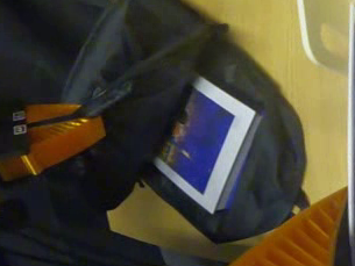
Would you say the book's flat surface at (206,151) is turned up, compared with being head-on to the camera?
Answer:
no
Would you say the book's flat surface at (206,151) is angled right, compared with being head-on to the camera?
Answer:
no
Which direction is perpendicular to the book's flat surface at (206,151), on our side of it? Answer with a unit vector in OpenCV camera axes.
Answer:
[-0.74, 0.13, -0.66]
